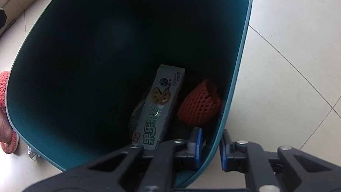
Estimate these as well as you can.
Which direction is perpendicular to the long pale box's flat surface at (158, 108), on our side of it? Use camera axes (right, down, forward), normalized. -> [-0.23, -0.28, -0.93]
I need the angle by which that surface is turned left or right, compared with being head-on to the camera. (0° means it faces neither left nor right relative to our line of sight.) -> 17° left
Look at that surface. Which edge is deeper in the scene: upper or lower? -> upper
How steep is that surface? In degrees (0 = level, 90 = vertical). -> 5°
